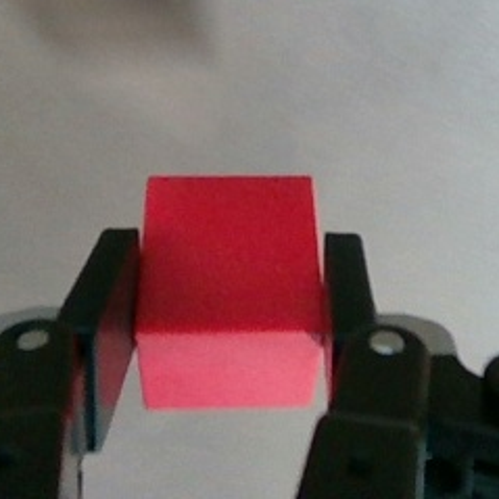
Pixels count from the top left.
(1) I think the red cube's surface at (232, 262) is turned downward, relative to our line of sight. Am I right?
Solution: No
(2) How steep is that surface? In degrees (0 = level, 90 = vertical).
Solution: 81°
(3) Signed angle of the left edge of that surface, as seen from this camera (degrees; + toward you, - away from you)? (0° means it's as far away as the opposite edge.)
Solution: 0
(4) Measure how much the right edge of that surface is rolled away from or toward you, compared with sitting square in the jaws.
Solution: 3° away
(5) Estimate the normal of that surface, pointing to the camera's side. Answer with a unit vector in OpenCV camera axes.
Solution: (0.01, -0.49, -0.87)
